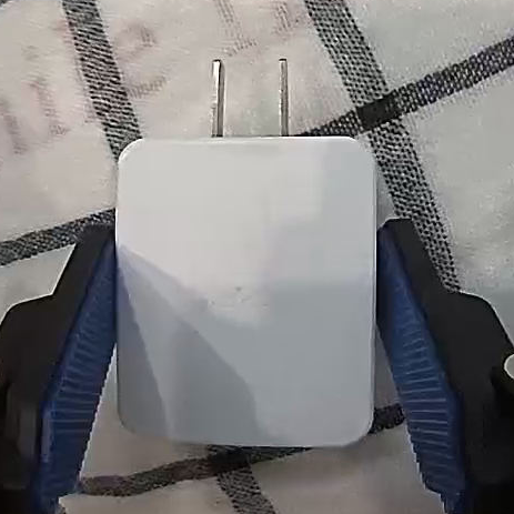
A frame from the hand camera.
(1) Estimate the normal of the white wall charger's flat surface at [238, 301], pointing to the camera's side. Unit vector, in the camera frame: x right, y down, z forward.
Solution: [-0.09, 0.13, -0.99]
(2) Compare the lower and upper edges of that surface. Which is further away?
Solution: The lower edge
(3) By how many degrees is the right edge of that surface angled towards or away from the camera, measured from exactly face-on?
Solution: 7° towards the camera
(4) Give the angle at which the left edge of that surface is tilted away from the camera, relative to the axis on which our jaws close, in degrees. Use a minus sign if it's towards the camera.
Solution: 6
